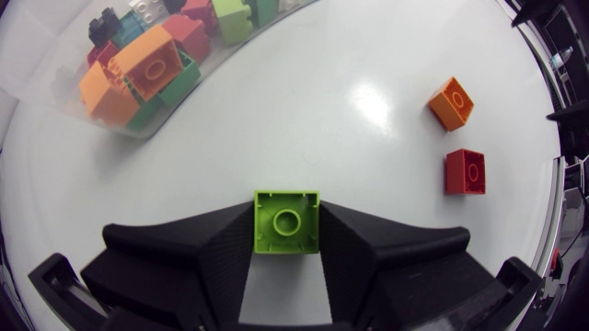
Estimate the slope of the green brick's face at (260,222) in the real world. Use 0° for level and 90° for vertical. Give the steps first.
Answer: Normal (right, down, forward): x=0.07, y=-0.12, z=-0.99
Up: x=0.07, y=-0.16, z=-0.98
Result: 2°
